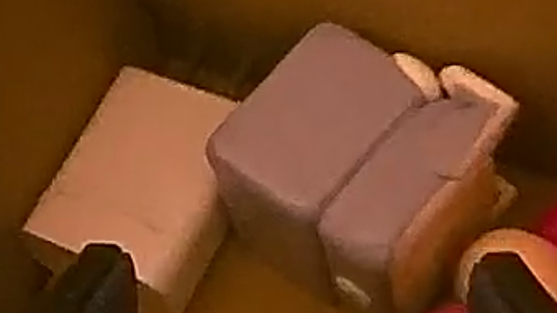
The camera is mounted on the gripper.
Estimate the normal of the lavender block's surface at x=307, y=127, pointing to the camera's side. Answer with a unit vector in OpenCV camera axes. (-0.17, -0.43, -0.89)
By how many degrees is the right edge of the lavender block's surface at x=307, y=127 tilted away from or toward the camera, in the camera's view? toward by 10°
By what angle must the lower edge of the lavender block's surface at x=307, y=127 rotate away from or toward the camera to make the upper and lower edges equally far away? turn it away from the camera by 27°
